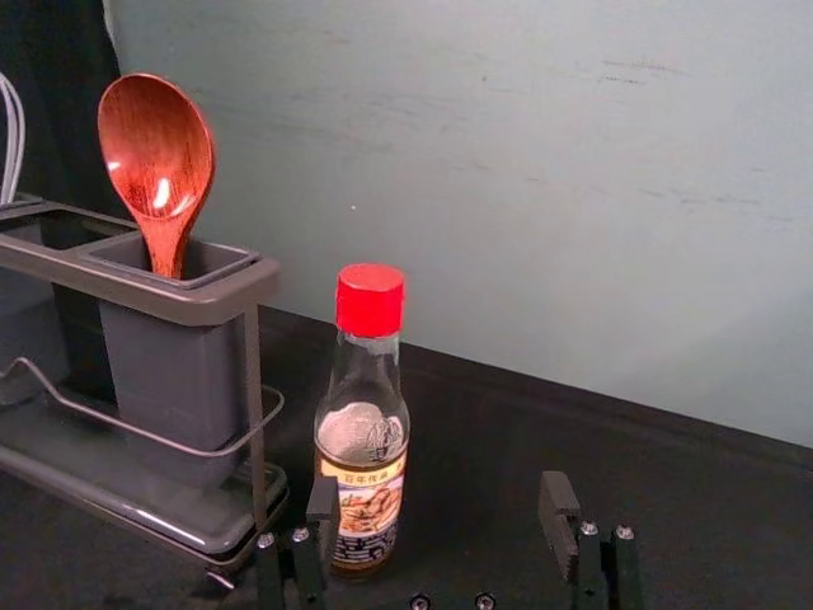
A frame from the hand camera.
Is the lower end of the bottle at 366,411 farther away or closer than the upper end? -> farther away
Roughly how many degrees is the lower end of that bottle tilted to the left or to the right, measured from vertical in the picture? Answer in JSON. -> {"direction": "right", "degrees": 1}
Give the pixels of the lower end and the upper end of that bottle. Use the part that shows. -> 369,577 and 364,263
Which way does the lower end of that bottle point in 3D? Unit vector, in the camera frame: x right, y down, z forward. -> x=-0.01, y=0.94, z=0.35
